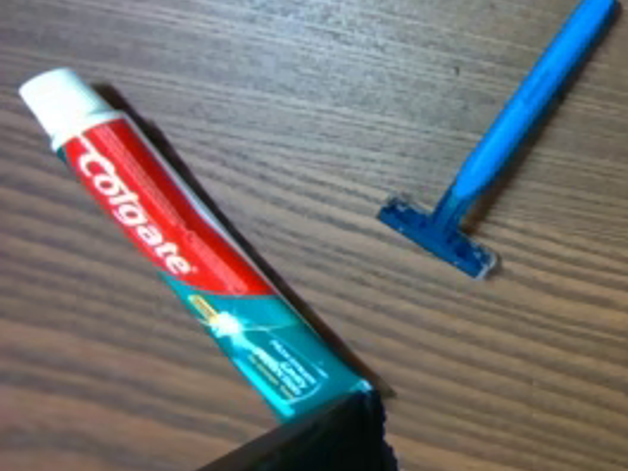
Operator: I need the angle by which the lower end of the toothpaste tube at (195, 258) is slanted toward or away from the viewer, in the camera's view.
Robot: toward by 6 deg
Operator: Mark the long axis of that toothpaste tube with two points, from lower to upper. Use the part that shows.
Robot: (331, 416) and (37, 76)
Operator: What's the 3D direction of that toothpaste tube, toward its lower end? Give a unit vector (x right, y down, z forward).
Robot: (0.59, 0.81, -0.05)
